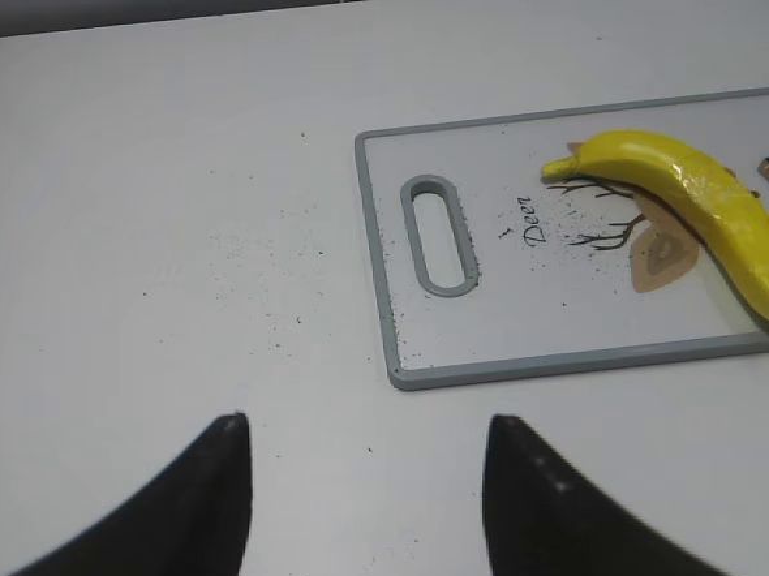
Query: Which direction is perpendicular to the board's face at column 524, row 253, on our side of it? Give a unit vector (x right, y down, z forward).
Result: (-0.02, -0.61, -0.79)
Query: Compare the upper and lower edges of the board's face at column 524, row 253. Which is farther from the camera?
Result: upper
